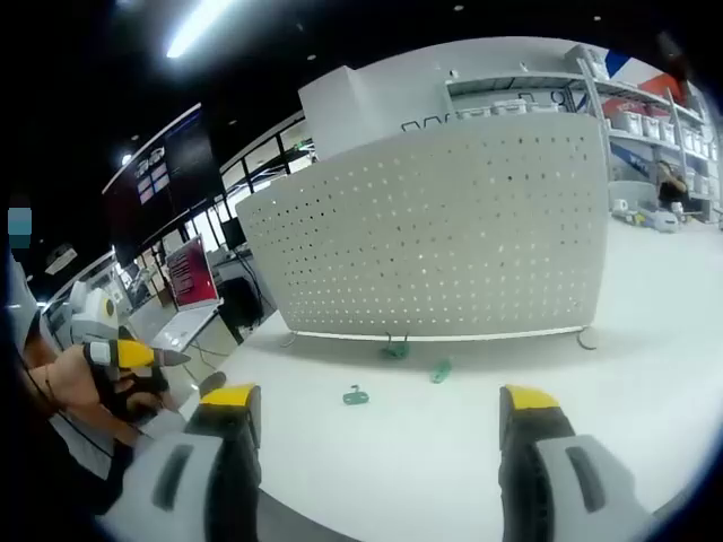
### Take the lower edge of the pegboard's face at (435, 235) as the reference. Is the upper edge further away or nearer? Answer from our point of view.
nearer

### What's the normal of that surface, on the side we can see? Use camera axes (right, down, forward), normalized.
[-0.40, 0.45, -0.80]

